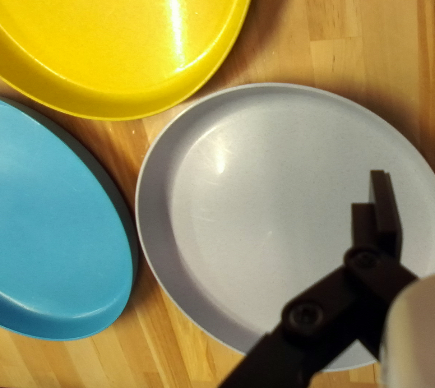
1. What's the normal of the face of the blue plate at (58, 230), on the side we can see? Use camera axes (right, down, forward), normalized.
(-0.43, 0.40, -0.81)
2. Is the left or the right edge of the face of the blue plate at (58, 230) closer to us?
the right edge
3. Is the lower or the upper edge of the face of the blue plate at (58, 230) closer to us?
the upper edge
